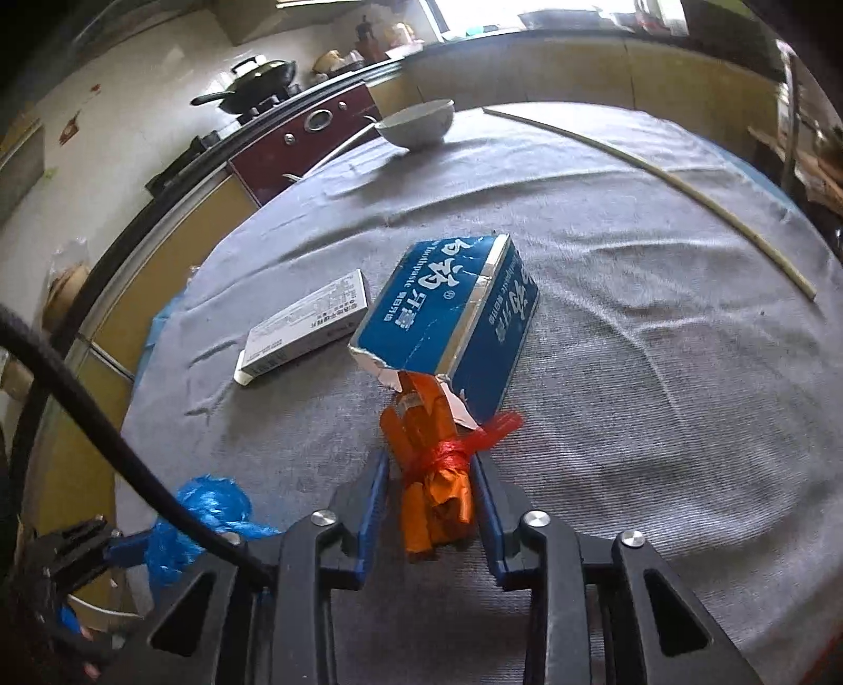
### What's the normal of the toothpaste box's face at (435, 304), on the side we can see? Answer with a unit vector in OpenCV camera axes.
(-0.34, -0.57, -0.75)

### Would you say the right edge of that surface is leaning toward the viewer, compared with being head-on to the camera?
Yep.

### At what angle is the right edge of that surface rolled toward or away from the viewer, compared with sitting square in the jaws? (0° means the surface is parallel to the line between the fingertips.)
Toward by 20°.

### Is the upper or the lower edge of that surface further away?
Upper.

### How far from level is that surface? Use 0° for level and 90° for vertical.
1°.

